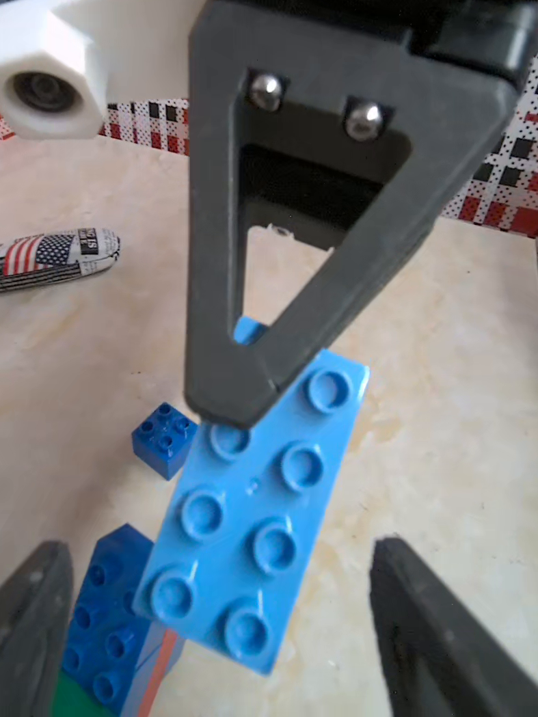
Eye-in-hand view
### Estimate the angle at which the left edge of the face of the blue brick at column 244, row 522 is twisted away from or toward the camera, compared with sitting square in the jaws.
away from the camera by 6 degrees

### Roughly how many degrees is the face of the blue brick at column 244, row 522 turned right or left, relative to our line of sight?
left by 3 degrees

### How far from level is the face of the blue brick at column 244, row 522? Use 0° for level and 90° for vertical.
42 degrees

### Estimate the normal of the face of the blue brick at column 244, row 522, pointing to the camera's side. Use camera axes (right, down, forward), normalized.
[0.01, -0.06, -1.00]

